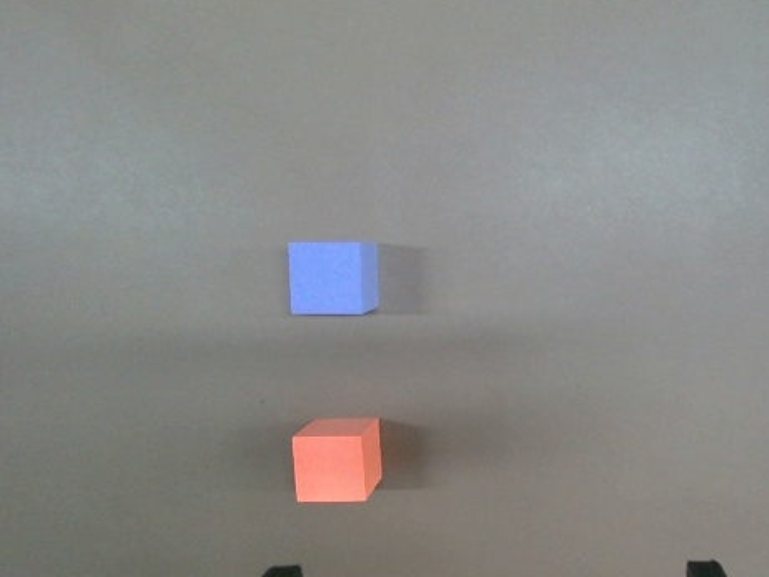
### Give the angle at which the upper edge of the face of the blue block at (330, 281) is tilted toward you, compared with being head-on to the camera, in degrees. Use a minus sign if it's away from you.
5

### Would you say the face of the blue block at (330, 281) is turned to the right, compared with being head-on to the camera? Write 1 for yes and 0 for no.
0

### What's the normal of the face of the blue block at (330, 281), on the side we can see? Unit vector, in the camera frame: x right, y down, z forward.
(-0.23, 0.08, -0.97)

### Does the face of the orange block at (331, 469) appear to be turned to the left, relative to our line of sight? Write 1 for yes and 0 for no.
1

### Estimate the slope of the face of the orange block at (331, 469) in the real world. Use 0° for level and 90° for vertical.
1°

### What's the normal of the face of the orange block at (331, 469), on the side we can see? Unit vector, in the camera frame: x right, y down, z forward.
(-0.24, 0.07, -0.97)

